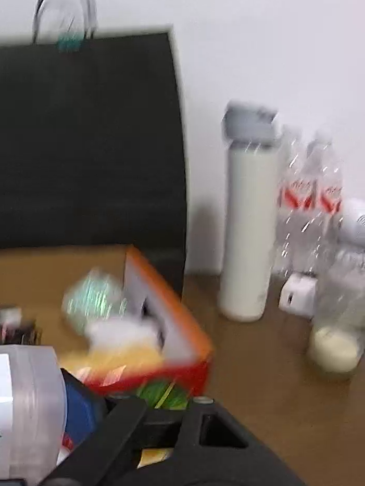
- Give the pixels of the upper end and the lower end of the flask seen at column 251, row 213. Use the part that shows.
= column 250, row 103 and column 238, row 321
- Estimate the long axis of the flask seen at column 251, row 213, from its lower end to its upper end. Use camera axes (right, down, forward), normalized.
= (0.07, -0.96, -0.26)
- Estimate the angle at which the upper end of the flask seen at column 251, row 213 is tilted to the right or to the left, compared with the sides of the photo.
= 3 deg right.
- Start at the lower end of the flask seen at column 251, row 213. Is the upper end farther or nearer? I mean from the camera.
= Nearer.
